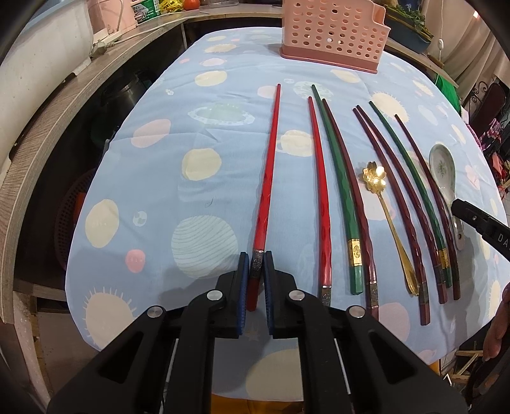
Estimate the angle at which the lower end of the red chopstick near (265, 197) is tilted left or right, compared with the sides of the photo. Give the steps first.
Ends: lower (250, 311); upper (279, 83)
Result: left by 7 degrees
